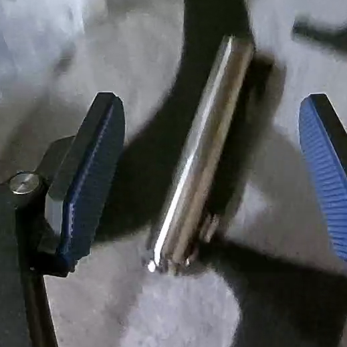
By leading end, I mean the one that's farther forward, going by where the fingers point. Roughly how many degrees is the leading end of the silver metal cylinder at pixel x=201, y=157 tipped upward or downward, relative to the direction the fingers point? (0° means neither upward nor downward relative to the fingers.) 38° upward.
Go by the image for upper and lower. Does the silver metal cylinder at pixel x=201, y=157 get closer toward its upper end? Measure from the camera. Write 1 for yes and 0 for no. 0
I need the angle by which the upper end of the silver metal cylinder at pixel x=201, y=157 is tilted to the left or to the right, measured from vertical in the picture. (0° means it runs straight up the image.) 18° to the right.
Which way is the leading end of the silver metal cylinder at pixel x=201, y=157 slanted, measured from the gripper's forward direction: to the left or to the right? To the right.
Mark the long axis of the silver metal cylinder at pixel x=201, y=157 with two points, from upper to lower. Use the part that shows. x=239, y=38 and x=161, y=274
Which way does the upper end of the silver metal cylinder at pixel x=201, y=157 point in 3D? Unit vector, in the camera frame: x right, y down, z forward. [0.32, -0.93, 0.20]
